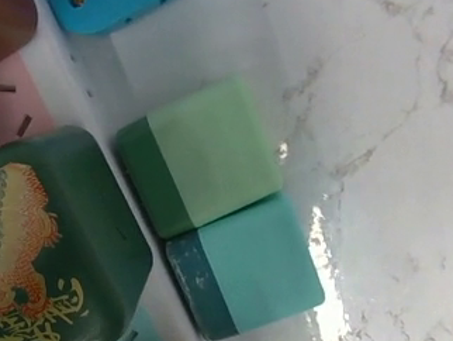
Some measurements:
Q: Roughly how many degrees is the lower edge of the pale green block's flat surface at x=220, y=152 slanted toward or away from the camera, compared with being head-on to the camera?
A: Away from the camera by 3 deg
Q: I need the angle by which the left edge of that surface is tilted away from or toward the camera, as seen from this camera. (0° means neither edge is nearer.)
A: Toward the camera by 6 deg
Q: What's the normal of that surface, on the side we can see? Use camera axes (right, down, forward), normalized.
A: (0.11, 0.08, -0.99)
